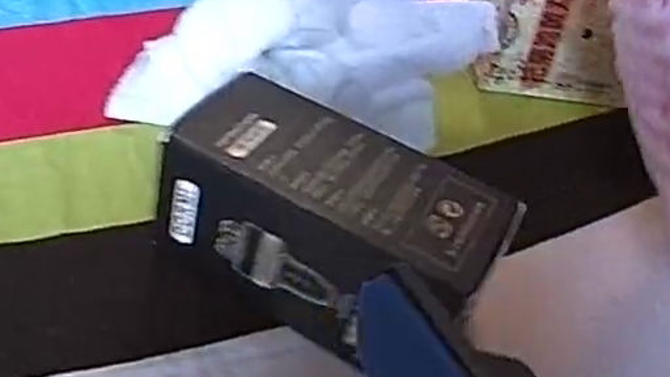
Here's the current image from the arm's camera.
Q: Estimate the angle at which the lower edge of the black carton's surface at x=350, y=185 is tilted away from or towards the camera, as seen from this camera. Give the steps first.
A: Normal (right, down, forward): [0.19, -0.74, -0.65]
Result: Towards by 49°.
